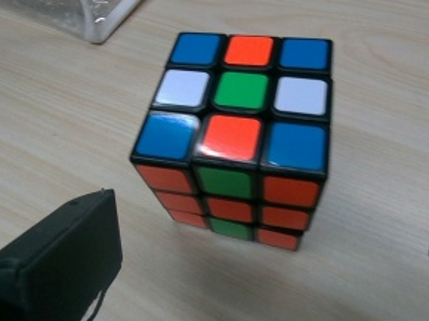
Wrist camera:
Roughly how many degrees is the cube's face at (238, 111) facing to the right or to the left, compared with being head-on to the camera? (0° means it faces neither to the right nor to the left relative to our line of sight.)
7 degrees left
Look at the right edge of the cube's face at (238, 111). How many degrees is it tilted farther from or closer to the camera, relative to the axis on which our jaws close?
5 degrees closer
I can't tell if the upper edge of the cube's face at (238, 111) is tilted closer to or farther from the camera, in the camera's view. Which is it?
farther
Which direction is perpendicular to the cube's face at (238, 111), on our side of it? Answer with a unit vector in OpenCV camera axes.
x=-0.16, y=-0.53, z=-0.84
